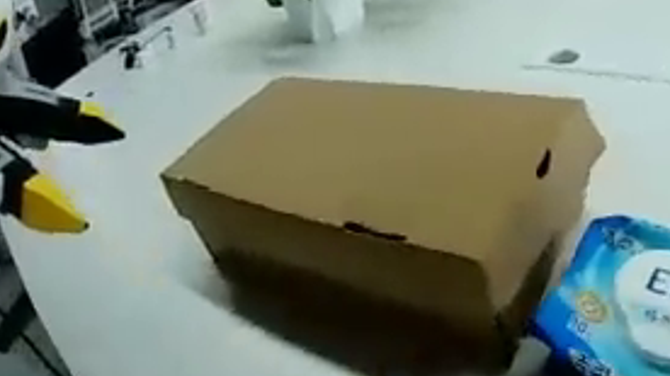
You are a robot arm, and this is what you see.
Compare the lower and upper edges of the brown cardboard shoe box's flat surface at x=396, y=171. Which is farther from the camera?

Upper

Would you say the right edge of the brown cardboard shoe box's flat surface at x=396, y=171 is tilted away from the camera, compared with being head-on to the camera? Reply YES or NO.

NO

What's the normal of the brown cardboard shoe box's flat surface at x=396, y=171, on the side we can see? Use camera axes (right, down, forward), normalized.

x=-0.34, y=-0.78, z=-0.53

